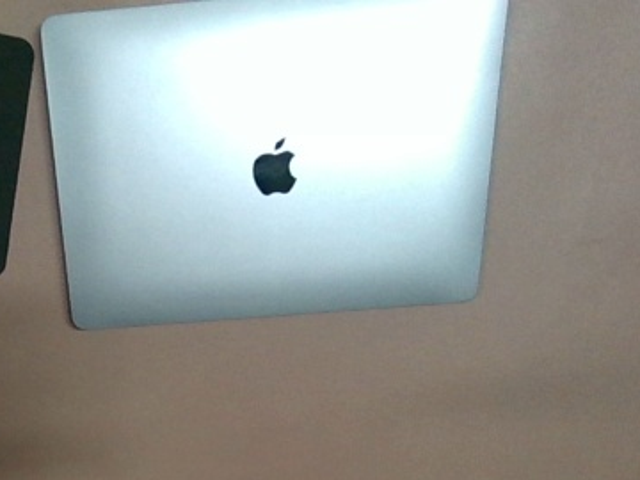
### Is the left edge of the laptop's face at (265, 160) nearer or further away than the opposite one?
nearer

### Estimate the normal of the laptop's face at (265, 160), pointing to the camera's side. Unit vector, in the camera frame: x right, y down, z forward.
(0.26, 0.10, -0.96)

